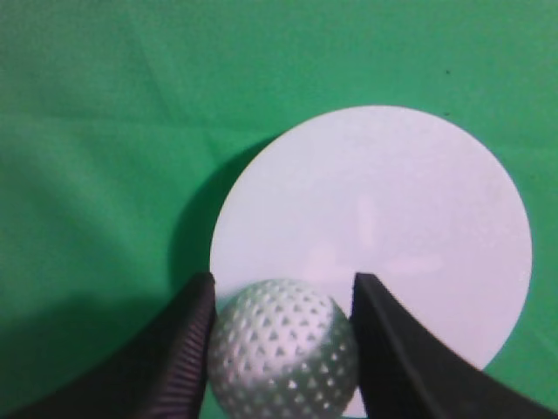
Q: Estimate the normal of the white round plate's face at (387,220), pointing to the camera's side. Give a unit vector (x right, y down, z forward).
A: x=-0.05, y=0.17, z=-0.98
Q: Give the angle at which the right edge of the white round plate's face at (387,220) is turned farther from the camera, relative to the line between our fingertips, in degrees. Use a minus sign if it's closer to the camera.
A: -2
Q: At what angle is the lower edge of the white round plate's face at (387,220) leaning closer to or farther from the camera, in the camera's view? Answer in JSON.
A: {"direction": "farther", "degrees": 11}
